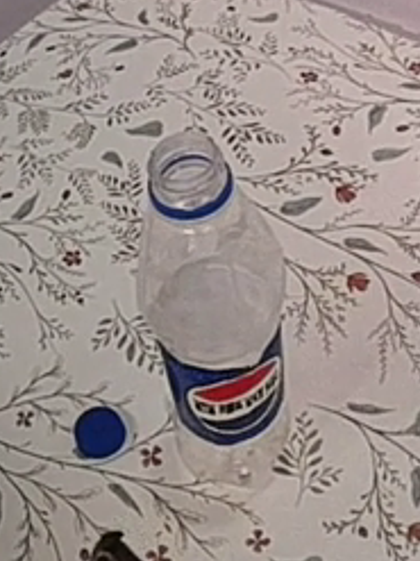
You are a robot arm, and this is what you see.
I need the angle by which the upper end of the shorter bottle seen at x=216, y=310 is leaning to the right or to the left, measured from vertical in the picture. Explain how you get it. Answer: Ends: upper x=180, y=133; lower x=240, y=489
Result: To the left by 10°
